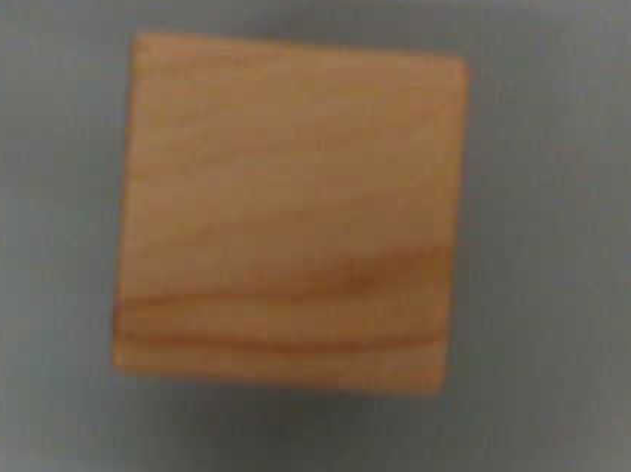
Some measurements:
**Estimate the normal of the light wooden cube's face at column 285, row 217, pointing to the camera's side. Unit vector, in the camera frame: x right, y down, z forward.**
[0.10, -0.07, -0.99]

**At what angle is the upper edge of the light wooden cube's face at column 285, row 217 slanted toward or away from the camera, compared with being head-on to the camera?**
5 degrees away

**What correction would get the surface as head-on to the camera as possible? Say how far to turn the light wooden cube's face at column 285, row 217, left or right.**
Turn it 4 degrees left

